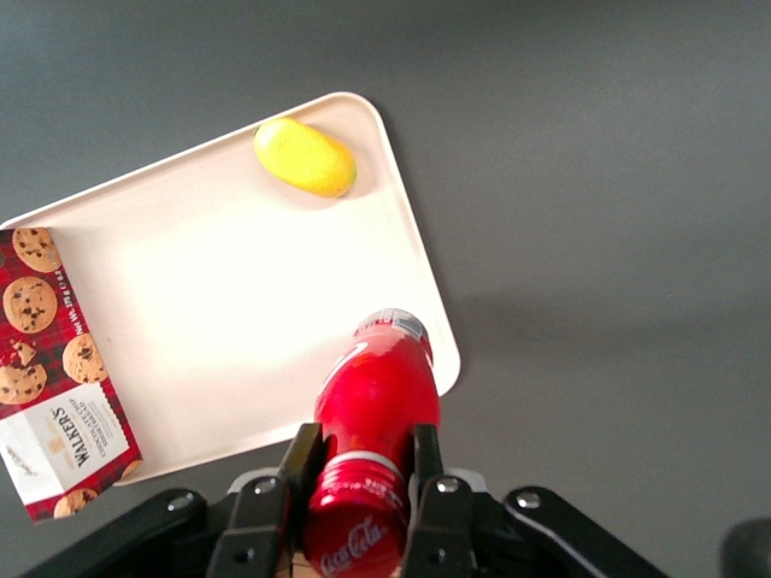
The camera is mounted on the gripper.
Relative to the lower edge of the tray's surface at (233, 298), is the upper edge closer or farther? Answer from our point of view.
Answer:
closer
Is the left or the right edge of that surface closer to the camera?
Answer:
the right edge
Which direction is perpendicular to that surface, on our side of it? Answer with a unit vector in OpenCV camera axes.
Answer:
x=-0.10, y=0.15, z=-0.98
